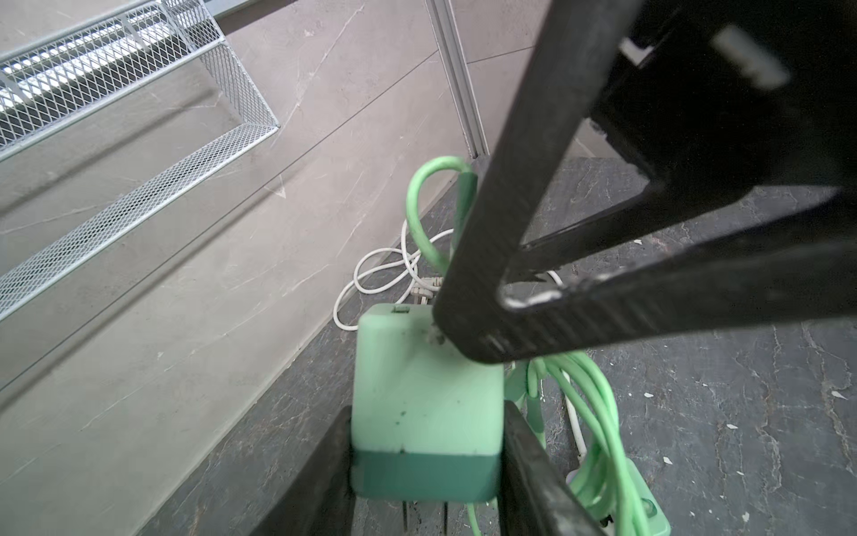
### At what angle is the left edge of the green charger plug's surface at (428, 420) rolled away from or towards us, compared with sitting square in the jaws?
Away from us by 1°.

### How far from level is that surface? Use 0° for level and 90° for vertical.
52°.

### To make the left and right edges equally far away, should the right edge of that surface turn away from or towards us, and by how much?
0°.

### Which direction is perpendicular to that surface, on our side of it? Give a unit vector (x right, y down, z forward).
(0.00, 0.05, -1.00)

